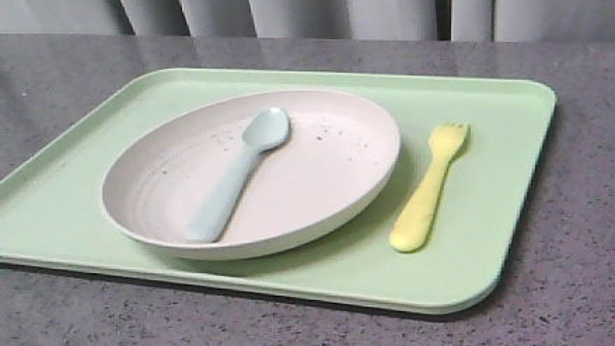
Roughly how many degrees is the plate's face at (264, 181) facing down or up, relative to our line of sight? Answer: 59 deg up.
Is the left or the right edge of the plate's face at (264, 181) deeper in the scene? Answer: Left.
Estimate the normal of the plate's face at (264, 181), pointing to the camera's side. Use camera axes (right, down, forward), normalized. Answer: [-0.18, -0.85, -0.50]
